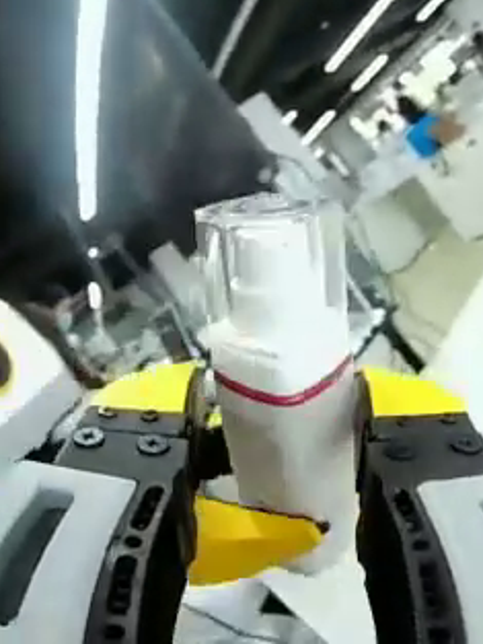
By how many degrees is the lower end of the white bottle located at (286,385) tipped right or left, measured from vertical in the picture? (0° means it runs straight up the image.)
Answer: right by 9°
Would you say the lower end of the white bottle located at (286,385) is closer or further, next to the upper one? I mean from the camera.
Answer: further
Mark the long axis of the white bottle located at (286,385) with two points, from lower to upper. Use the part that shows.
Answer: (318,569) and (256,195)
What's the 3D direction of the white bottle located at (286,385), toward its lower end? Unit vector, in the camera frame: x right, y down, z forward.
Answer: x=0.16, y=0.91, z=0.39
